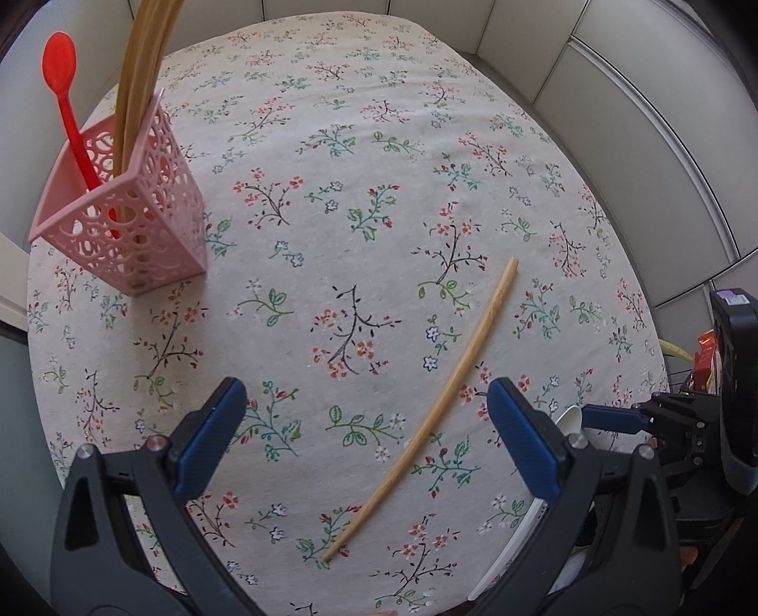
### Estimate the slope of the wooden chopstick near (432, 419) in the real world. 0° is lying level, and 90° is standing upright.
0 degrees.

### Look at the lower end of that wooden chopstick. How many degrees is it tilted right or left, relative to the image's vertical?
32 degrees left.

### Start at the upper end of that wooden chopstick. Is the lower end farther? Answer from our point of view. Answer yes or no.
No.

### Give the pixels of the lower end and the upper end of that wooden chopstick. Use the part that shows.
(323, 560) and (515, 258)

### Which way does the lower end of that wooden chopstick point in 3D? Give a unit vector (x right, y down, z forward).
x=-0.55, y=0.77, z=-0.32

